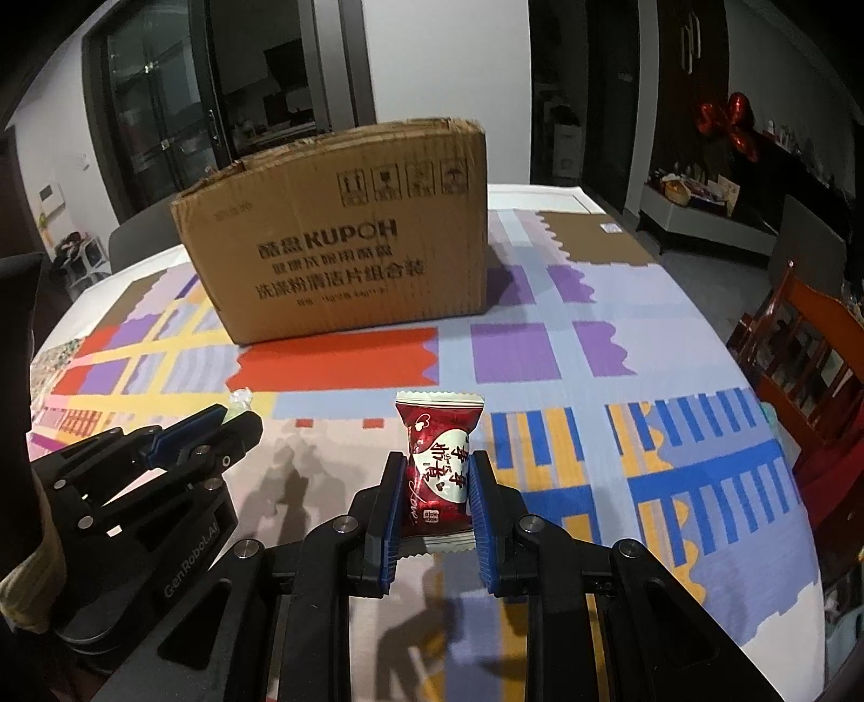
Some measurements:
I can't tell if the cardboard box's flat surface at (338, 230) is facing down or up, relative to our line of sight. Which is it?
down
